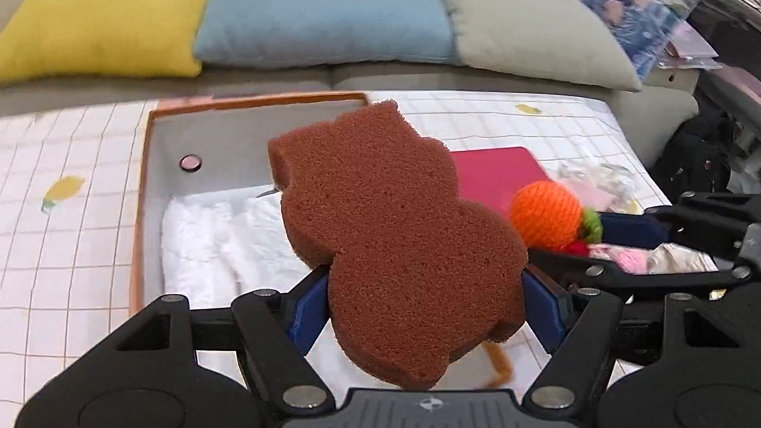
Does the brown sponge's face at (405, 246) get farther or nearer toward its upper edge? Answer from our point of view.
Farther
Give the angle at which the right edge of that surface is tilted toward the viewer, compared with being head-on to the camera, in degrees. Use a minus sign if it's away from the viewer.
-7
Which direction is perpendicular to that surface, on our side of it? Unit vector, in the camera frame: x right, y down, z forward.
[0.07, -0.51, -0.86]
